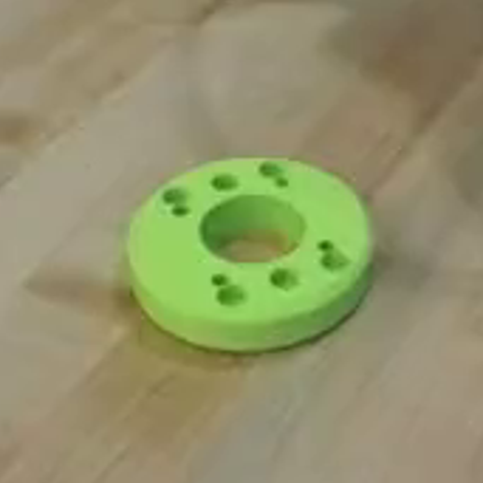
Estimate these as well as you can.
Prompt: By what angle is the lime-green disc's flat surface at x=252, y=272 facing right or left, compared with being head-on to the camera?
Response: 3° left

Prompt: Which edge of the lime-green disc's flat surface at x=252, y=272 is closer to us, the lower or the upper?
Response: lower

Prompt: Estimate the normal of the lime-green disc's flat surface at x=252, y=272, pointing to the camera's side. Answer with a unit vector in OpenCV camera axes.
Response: x=-0.04, y=-0.72, z=-0.69

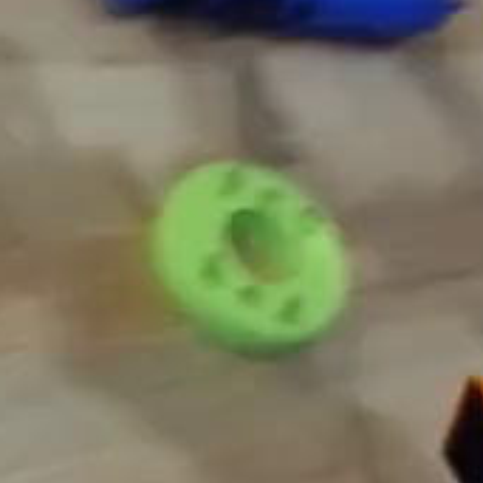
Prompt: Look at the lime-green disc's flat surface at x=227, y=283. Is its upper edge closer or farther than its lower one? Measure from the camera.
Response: farther

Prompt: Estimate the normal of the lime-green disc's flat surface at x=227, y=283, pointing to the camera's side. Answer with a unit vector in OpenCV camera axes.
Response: x=0.53, y=-0.49, z=-0.69

